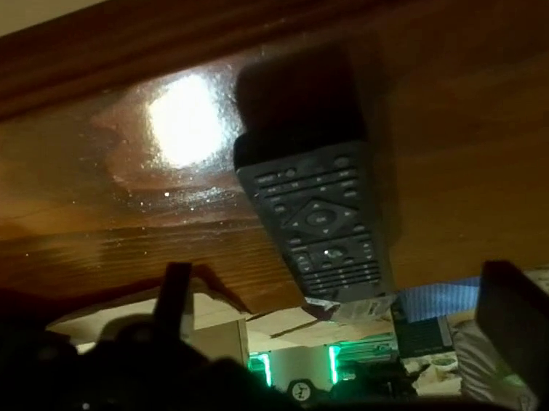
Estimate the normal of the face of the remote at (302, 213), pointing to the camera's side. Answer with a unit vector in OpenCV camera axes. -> (0.09, 0.82, -0.56)
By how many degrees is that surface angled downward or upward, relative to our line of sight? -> 57° down
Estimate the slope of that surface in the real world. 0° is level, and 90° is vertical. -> 0°
